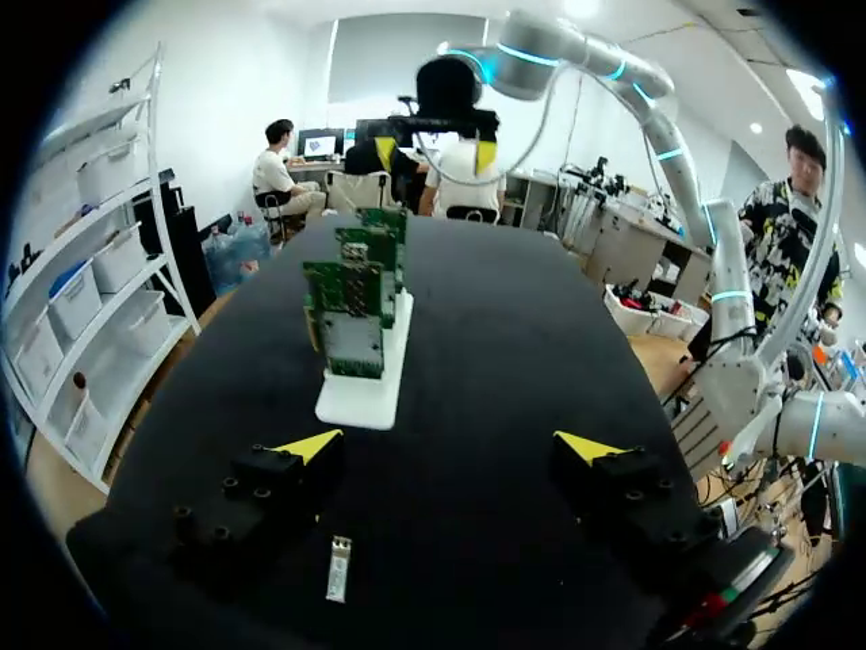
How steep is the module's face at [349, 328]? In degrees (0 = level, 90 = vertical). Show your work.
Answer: Normal (right, down, forward): [-0.02, 0.59, -0.81]
Up: [0.08, -0.78, -0.62]
Result: 88 deg.
